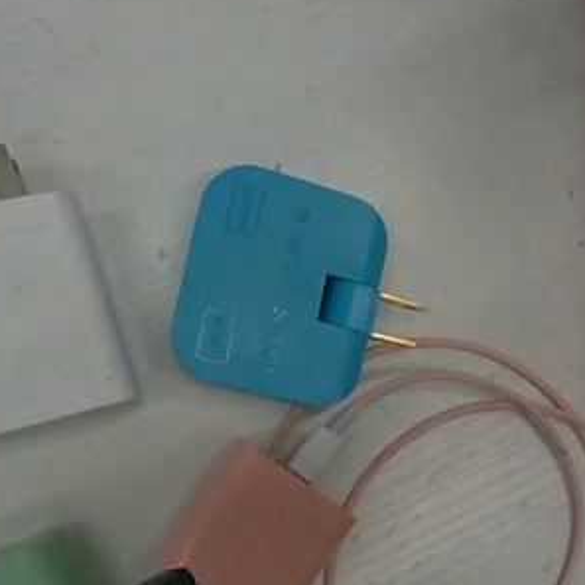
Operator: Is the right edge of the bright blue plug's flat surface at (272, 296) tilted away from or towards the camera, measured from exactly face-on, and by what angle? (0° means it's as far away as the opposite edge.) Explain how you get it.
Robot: Normal (right, down, forward): (0.15, -0.16, -0.98)
Result: 7 degrees away
